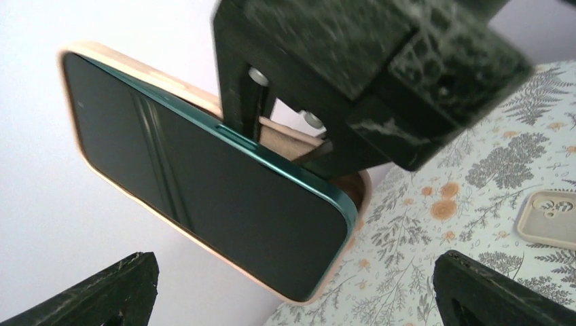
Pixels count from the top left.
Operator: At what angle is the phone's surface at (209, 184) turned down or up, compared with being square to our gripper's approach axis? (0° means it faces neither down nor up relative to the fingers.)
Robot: Down by 6 deg.
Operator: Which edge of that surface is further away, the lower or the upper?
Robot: Lower.
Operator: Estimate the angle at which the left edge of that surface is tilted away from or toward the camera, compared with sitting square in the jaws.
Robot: Away by 26 deg.
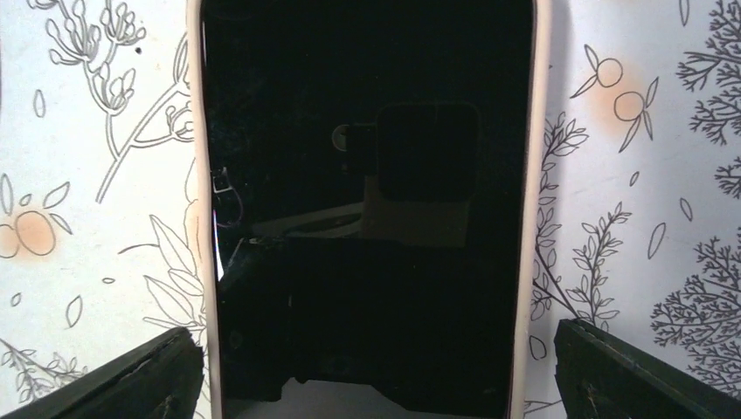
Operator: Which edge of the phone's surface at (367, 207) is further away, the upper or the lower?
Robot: Lower.
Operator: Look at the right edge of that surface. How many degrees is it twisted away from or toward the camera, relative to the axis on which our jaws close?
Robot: Toward by 3 deg.
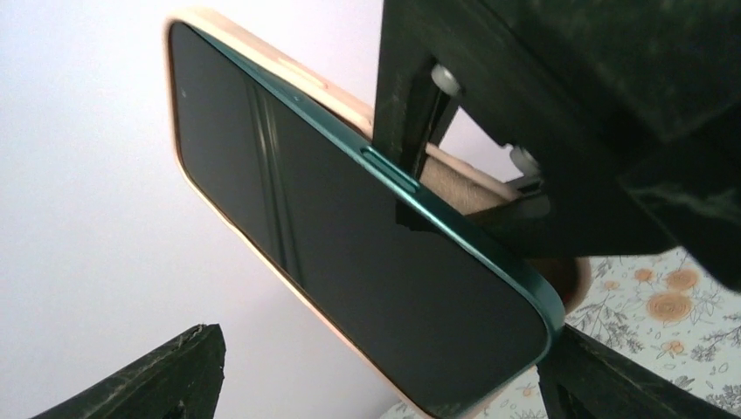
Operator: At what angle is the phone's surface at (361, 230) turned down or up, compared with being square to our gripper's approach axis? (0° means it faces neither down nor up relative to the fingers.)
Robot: Down by 8 deg.
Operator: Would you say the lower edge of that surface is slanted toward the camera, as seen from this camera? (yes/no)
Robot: No.
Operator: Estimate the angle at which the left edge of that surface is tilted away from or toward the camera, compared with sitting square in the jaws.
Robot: Away by 39 deg.
